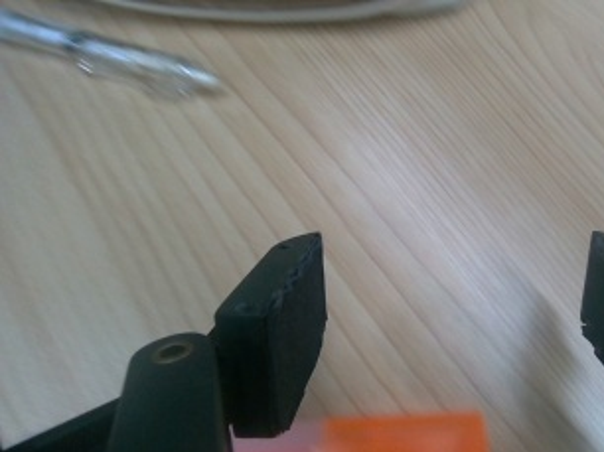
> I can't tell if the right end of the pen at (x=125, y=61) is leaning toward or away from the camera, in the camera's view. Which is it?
Toward.
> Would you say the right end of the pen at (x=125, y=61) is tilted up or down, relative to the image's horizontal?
Down.
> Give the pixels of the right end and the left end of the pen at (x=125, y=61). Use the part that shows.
(x=219, y=89) and (x=0, y=22)
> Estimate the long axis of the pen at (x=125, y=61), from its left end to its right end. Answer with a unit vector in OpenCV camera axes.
x=0.88, y=0.31, z=-0.37
